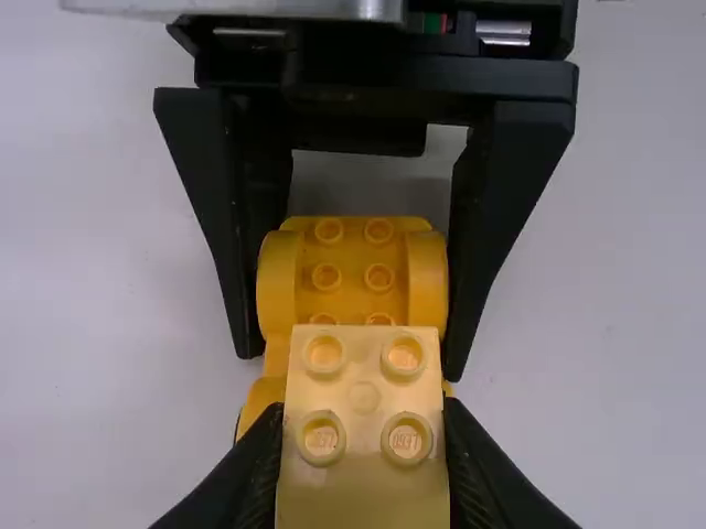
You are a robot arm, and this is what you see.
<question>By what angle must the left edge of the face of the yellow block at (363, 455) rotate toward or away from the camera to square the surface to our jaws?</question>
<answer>0°</answer>
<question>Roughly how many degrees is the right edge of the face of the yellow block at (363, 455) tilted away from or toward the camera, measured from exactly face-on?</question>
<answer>0°</answer>
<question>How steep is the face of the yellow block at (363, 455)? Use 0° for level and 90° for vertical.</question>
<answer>1°</answer>
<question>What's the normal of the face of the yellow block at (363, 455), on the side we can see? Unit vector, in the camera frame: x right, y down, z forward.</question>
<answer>x=-0.03, y=-0.44, z=-0.90</answer>
